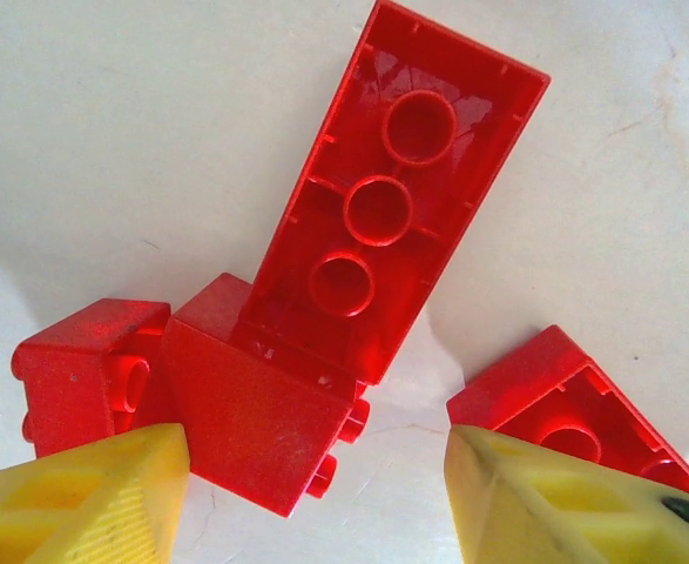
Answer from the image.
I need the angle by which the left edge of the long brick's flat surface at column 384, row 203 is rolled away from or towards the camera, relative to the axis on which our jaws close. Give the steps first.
Normal (right, down, forward): (-0.05, 0.25, -0.97)
Line between the fingertips: (1.00, 0.01, 0.06)
Result: away by 6 degrees
